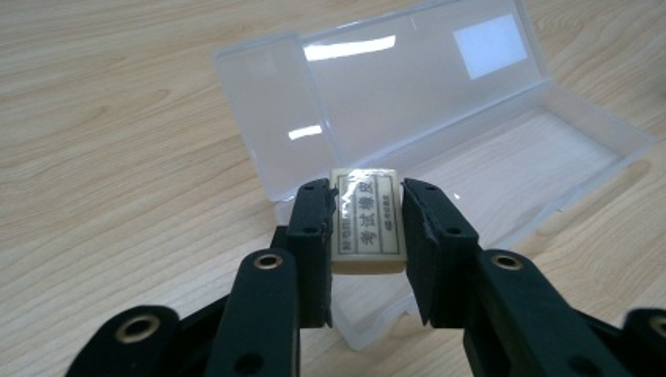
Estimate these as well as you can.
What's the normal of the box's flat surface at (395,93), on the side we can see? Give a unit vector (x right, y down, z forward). [0.41, -0.02, -0.91]
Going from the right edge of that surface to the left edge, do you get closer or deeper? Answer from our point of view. closer
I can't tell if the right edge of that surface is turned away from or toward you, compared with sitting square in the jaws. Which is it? away
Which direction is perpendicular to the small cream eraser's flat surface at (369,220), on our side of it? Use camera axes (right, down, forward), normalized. [0.03, -0.56, -0.83]
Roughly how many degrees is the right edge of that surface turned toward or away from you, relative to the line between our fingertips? away by 2 degrees
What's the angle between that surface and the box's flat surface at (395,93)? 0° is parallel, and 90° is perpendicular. 39 degrees
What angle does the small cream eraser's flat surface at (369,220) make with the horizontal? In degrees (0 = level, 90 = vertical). 5 degrees
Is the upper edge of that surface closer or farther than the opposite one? farther
